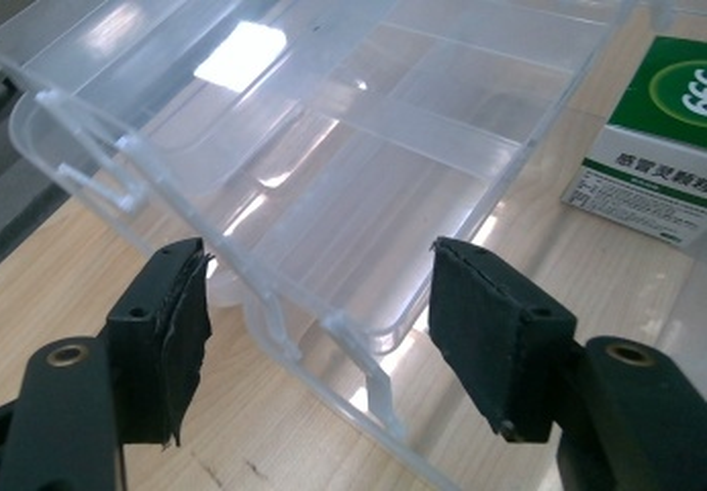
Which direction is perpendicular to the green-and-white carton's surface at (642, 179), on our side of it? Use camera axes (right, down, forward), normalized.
[-0.59, 0.70, -0.41]
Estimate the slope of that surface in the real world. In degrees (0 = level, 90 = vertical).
86°
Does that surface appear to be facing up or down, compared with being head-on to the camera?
down
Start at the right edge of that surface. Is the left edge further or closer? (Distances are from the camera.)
further
